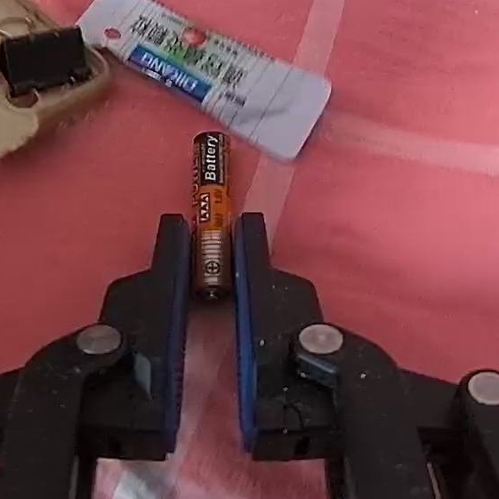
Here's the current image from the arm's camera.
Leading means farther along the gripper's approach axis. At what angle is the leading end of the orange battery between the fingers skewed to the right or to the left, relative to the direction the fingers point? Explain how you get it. Ends: upper (211,132); lower (213,300)
Axis, lower to upper (right, down, forward): x=-0.05, y=-0.89, z=0.46
Fingers: x=-0.07, y=-0.51, z=0.86
Result: 0°
